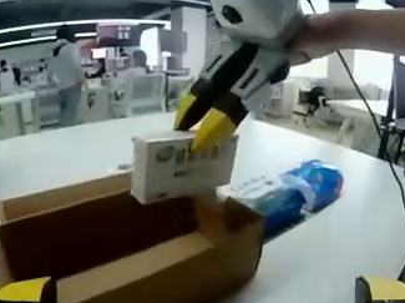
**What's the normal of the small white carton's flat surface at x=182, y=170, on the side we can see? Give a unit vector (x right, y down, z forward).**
[0.63, 0.30, -0.72]

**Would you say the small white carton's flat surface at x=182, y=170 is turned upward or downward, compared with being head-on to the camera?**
down

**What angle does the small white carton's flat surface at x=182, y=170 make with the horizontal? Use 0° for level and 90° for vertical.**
88 deg

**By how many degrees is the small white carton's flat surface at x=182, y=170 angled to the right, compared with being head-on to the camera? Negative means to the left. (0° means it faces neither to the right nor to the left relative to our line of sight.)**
38

